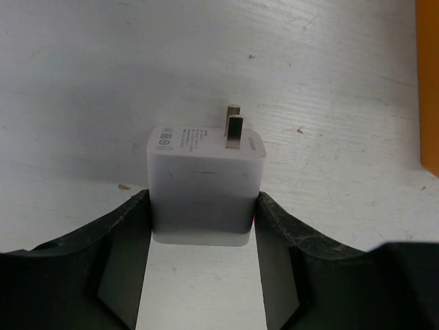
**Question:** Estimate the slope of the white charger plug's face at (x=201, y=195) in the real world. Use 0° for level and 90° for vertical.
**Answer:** 2°

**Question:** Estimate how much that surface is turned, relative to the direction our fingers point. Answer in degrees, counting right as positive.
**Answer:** 2

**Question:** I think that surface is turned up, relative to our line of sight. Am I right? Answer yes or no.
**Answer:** no

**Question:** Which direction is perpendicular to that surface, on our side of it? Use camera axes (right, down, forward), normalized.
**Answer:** [0.03, 0.50, -0.86]

